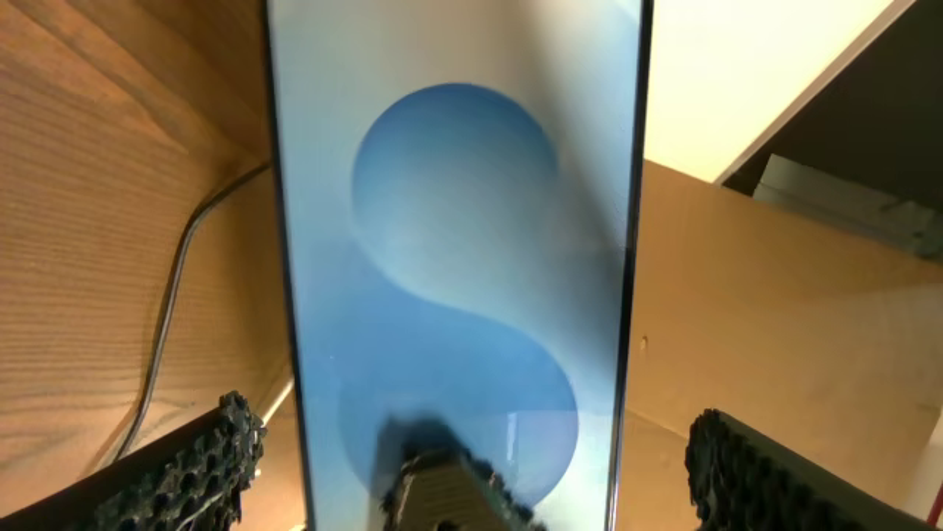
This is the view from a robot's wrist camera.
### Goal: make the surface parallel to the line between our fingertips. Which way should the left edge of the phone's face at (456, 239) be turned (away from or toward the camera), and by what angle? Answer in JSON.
{"turn": "away", "degrees": 2}

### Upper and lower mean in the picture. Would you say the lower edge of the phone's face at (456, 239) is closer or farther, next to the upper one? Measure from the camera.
farther

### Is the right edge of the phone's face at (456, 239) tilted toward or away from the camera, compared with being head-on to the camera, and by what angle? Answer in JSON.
{"direction": "none", "degrees": 0}

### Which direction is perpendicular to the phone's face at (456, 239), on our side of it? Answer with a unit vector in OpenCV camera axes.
(0.03, 0.24, -0.97)

